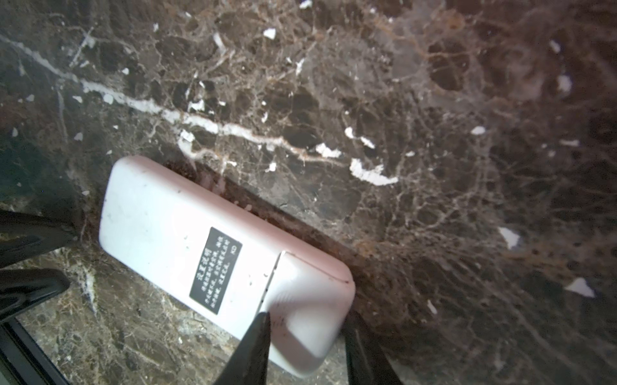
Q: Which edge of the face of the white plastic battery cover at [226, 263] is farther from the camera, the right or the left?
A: left
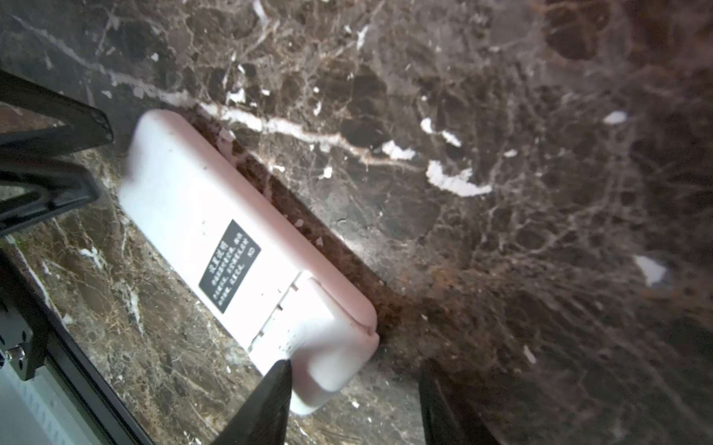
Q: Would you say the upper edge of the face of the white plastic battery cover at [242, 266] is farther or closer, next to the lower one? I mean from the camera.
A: closer
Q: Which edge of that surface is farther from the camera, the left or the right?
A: left
